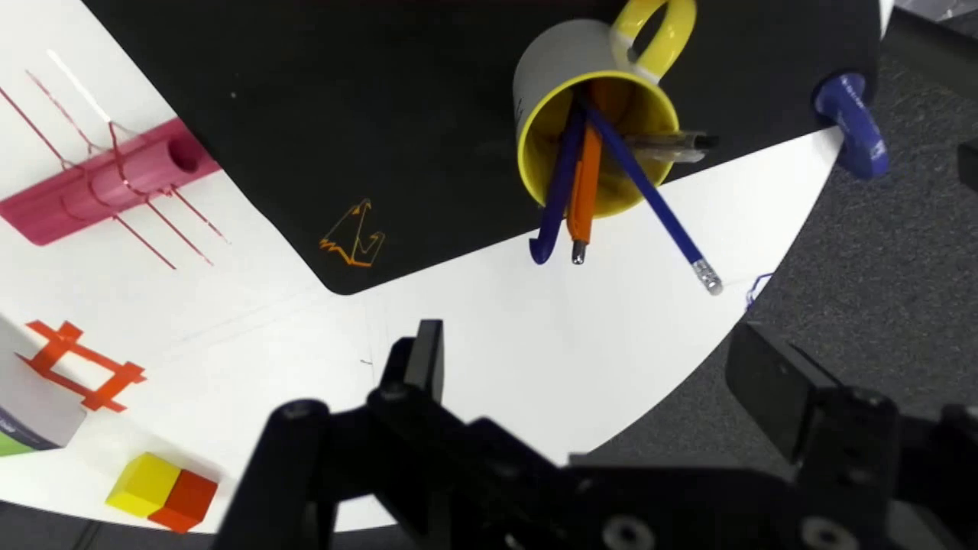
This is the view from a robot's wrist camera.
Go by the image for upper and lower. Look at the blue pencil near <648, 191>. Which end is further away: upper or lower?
Upper
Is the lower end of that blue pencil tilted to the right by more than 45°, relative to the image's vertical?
No
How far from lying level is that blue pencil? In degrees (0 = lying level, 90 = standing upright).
54°
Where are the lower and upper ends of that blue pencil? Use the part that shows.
<720, 293> and <578, 90>
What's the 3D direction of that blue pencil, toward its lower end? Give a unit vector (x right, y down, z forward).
(0.42, 0.82, -0.40)
